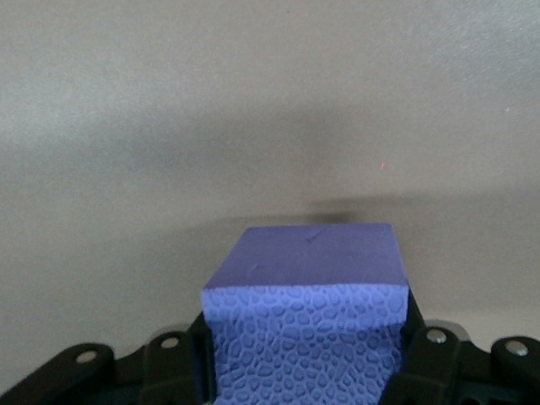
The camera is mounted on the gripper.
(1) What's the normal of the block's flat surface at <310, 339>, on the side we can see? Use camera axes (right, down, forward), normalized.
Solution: x=-0.18, y=0.15, z=-0.97
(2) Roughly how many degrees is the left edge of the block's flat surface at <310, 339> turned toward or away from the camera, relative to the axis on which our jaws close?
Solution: away by 1 deg
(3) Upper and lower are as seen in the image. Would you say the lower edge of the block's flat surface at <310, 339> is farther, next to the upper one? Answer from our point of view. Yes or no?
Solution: yes
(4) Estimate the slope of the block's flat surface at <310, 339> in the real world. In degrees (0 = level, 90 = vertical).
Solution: 7 deg
